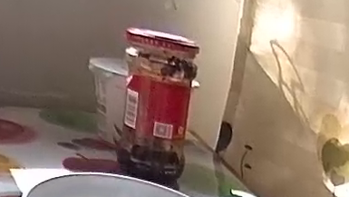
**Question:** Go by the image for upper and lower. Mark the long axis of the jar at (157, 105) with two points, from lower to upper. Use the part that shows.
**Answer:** (148, 178) and (163, 32)

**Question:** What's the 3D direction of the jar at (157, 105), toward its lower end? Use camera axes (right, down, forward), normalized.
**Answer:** [-0.17, 0.97, 0.17]

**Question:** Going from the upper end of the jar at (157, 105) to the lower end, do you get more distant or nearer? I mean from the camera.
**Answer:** More distant.

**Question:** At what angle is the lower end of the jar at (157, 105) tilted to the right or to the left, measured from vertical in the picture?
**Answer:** Left by 6°.

